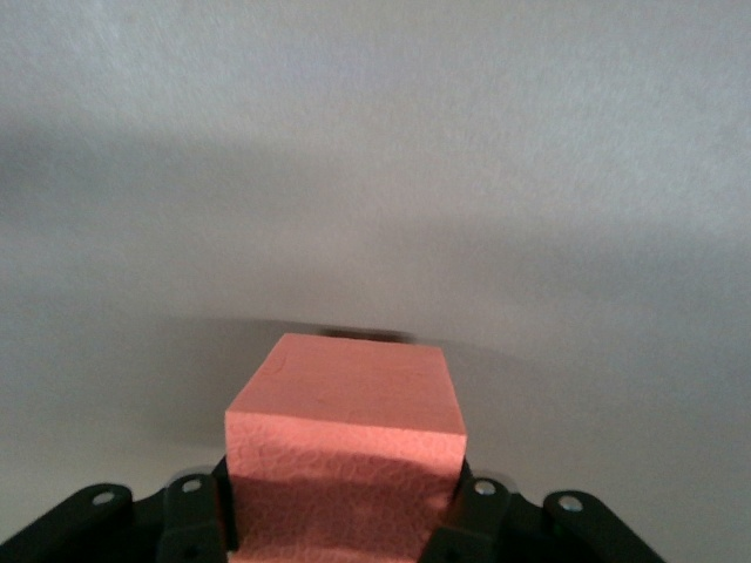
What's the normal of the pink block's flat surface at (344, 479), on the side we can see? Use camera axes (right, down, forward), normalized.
x=-0.03, y=0.27, z=-0.96
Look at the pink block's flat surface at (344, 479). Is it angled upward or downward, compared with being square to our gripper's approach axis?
Down.
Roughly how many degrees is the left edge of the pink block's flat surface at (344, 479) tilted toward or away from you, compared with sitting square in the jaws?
1° away.
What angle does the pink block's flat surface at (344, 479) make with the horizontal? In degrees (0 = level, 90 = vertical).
0°.
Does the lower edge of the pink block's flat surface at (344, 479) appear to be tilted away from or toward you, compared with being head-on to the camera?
Away.
